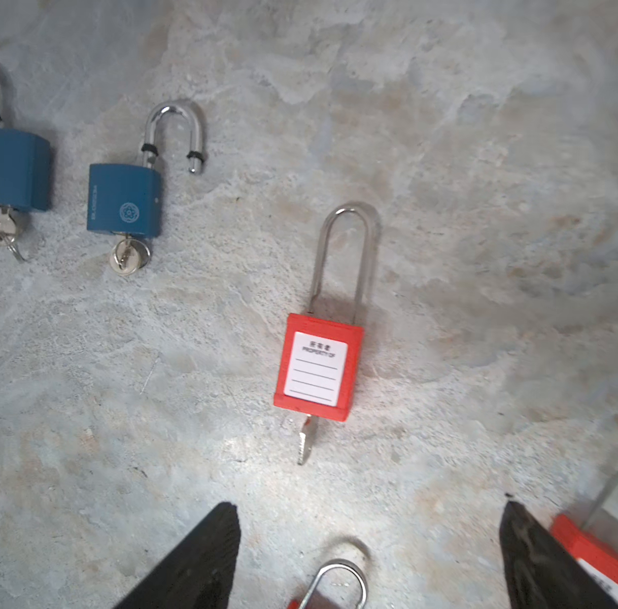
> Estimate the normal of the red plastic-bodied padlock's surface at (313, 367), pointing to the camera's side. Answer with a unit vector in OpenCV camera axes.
x=-0.25, y=-0.07, z=-0.97
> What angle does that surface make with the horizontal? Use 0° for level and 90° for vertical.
2 deg.
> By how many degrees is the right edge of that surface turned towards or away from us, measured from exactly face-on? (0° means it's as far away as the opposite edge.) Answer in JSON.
{"direction": "towards", "degrees": 14}
